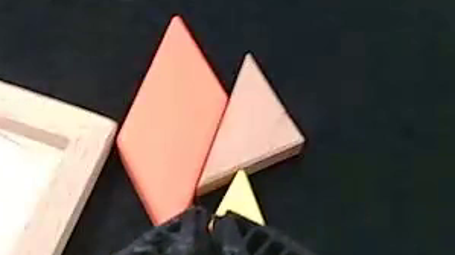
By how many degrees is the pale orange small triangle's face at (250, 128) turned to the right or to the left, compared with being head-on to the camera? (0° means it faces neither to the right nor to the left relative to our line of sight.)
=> 10 degrees right
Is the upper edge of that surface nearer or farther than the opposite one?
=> farther
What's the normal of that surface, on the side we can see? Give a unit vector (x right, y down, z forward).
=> [0.12, -0.48, -0.87]
